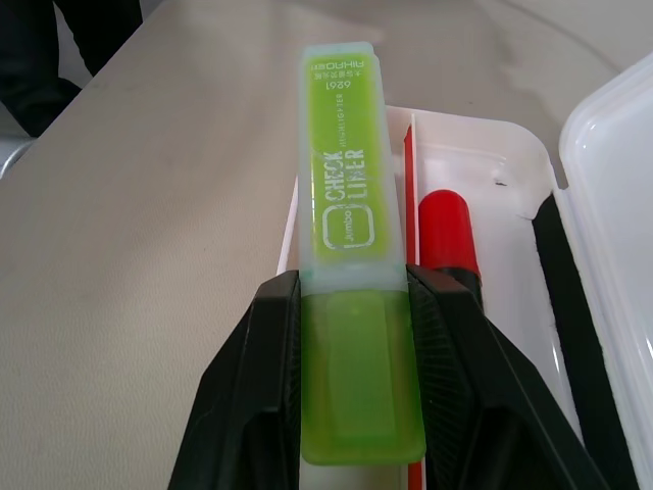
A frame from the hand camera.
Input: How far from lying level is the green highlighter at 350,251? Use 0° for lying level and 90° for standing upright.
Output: 8 deg
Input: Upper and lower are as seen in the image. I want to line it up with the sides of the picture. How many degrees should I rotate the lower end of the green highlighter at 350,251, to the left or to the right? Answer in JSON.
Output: {"turn": "left", "degrees": 4}
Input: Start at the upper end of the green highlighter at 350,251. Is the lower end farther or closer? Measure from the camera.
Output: closer
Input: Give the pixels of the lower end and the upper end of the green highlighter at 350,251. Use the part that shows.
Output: 364,464 and 337,43
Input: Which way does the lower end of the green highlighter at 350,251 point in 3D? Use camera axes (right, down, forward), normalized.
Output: [0.03, 0.91, -0.41]
